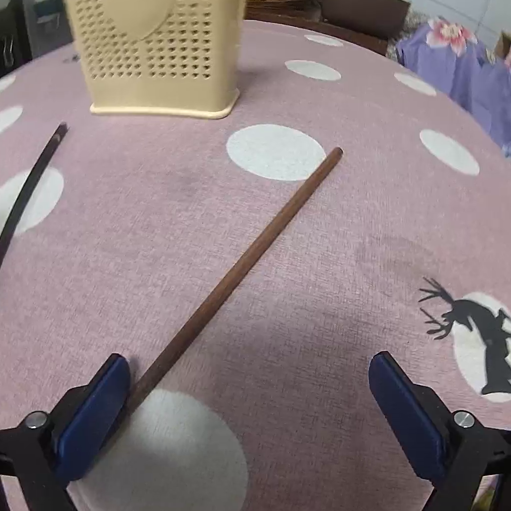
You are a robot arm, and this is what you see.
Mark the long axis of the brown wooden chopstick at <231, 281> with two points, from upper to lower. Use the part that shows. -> <340, 149> and <122, 413>
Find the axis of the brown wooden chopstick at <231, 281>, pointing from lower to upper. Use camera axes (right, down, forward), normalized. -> [0.54, -0.66, 0.53]
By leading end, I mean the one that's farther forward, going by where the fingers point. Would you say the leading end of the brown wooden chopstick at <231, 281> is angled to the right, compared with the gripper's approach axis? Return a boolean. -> true
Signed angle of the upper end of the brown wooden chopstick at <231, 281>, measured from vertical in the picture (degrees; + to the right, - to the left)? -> 39
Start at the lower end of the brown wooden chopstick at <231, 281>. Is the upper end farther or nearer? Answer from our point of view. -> farther
